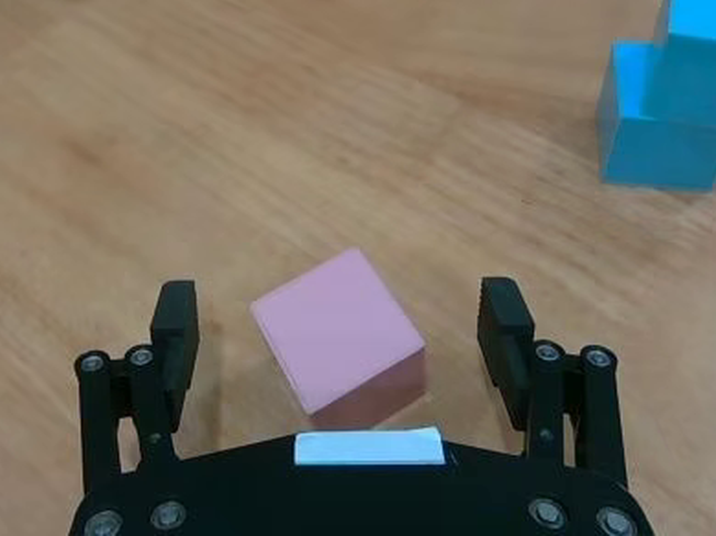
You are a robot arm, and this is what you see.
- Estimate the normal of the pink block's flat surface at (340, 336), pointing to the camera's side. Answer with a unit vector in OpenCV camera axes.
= [-0.05, -0.47, -0.88]
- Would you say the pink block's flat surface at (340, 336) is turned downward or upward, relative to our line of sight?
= Up.
